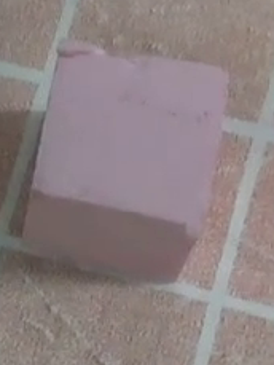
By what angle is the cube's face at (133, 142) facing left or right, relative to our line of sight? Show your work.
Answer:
Normal (right, down, forward): x=0.12, y=-0.37, z=-0.92
Result: 7 degrees right
